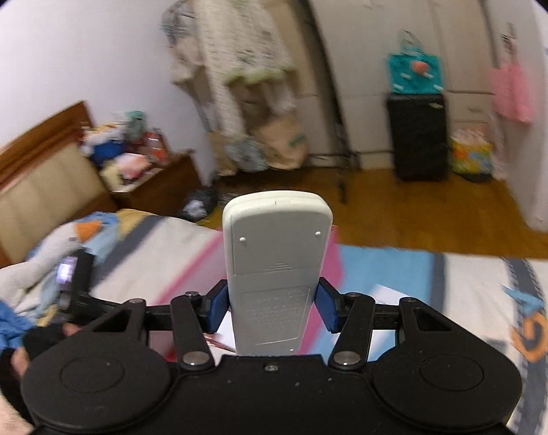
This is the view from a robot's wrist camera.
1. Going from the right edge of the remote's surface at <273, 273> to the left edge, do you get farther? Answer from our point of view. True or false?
false
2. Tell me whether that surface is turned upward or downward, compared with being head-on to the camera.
downward
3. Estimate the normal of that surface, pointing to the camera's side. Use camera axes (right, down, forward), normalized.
[0.15, 0.47, -0.87]
